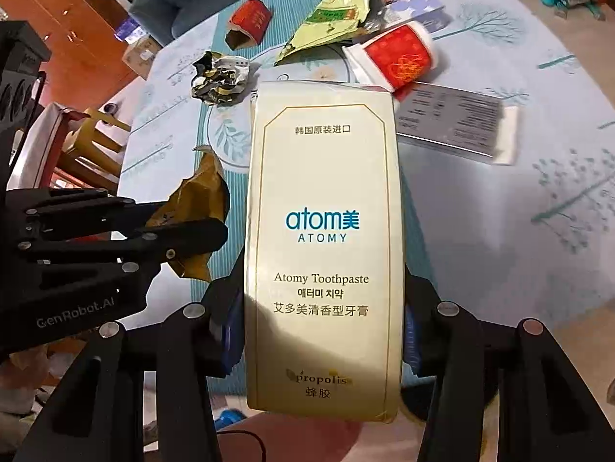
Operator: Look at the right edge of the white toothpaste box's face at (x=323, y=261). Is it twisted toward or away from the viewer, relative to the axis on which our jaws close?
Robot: toward
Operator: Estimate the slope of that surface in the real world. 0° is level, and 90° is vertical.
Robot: 17 degrees
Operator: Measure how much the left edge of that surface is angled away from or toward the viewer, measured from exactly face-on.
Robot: away by 7 degrees
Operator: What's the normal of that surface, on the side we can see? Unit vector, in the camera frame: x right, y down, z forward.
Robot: [-0.17, -0.09, -0.98]
